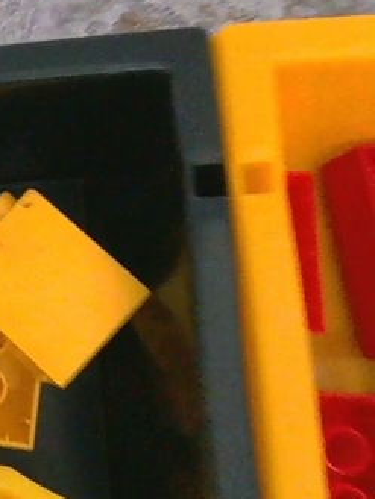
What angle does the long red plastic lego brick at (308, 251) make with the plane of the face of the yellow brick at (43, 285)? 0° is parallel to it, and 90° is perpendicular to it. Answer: 1 deg
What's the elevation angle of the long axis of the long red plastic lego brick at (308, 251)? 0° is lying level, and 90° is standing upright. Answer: 1 deg
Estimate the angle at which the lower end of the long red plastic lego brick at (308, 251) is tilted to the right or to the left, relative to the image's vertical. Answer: to the right by 6 deg
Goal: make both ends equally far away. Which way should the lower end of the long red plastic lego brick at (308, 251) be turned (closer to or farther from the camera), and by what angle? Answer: turn it farther from the camera by 6 deg
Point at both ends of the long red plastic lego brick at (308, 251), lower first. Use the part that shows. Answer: (317, 333) and (299, 170)
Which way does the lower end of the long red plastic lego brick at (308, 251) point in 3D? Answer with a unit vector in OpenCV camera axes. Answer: (0.09, 0.99, -0.12)
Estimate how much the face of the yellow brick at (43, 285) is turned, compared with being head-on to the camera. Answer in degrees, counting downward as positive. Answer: -6
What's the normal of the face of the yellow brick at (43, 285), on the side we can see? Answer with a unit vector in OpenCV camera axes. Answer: (0.35, -0.16, -0.92)
